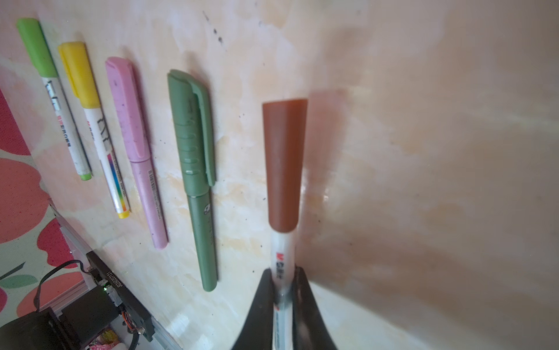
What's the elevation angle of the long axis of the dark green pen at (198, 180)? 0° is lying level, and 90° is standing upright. 1°.
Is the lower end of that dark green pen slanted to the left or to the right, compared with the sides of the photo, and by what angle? 5° right.
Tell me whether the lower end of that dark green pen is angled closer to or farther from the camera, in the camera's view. Farther.
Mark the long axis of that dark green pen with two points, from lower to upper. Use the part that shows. (209, 291) and (188, 70)
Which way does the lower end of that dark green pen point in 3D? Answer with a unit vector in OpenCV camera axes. [-0.10, 0.87, 0.48]
